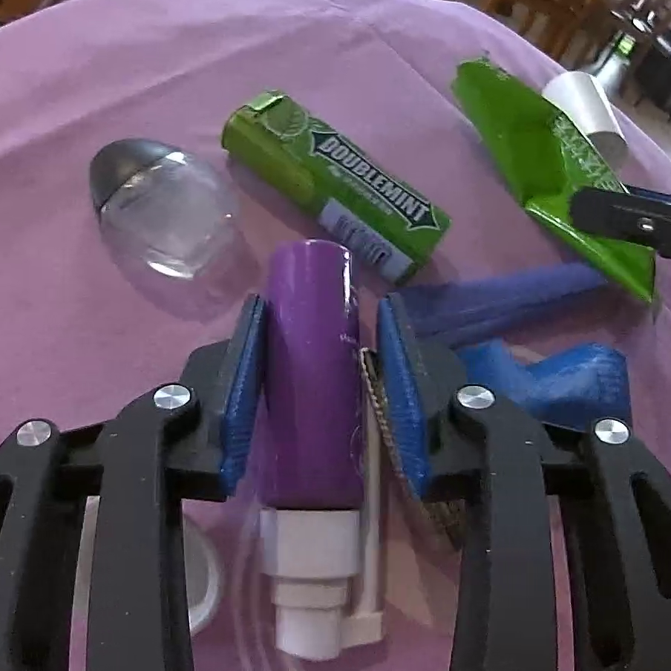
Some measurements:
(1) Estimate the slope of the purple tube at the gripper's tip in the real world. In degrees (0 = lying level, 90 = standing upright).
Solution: 8°.
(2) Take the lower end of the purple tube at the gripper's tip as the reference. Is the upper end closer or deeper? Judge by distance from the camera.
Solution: Deeper.
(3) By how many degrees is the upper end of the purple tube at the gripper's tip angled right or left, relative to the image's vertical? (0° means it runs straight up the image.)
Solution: 1° right.
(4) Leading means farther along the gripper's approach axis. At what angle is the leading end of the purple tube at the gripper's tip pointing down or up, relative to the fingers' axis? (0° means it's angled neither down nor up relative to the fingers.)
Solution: 44° up.
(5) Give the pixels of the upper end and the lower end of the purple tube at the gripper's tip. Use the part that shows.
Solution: column 316, row 240 and column 309, row 510
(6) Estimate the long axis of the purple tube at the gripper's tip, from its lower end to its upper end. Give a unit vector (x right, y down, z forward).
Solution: x=0.01, y=-0.97, z=0.25
